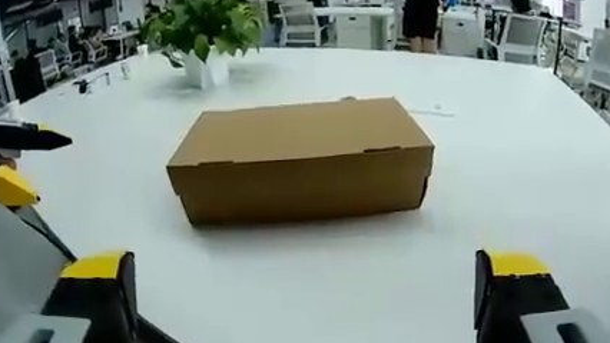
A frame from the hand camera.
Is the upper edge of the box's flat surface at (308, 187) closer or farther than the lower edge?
Closer

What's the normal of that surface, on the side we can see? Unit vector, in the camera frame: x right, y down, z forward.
(0.02, 0.57, -0.82)

